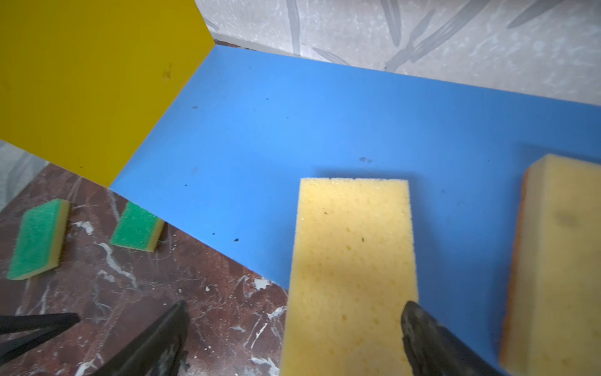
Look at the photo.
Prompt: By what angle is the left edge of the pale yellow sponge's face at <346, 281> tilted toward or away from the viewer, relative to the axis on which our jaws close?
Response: Away by 9°

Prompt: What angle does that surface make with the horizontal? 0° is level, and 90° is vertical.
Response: 2°

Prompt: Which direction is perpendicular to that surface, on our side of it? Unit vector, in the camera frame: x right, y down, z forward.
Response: x=-0.12, y=-0.43, z=-0.90

